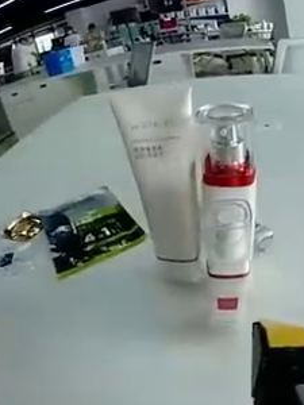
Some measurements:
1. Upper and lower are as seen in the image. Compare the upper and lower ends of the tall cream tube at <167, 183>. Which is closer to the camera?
The upper end.
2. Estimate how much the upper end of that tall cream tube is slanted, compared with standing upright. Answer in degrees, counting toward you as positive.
-4
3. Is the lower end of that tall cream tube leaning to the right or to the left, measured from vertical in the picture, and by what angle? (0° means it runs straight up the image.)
9° to the right.
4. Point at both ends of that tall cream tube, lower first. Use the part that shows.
<180, 282> and <149, 84>
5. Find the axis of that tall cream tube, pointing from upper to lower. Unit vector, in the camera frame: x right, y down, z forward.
[0.16, 0.85, 0.50]
